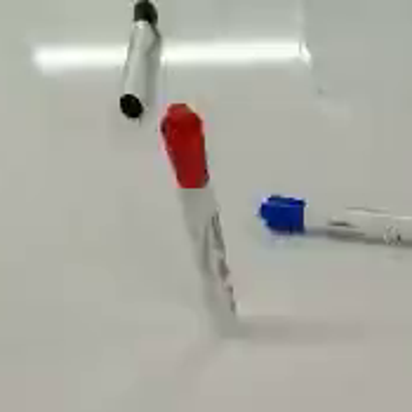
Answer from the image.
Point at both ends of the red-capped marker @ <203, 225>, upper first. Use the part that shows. <175, 104> and <227, 328>
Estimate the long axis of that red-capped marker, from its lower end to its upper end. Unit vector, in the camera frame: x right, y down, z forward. x=-0.16, y=-0.78, z=-0.60
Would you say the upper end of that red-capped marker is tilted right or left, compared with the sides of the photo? left
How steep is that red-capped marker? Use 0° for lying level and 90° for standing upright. 89°
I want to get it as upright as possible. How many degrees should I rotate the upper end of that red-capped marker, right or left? turn it right by 1°
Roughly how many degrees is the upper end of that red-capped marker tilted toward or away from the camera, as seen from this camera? toward the camera by 39°
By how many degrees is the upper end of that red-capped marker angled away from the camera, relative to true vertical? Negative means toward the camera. 0
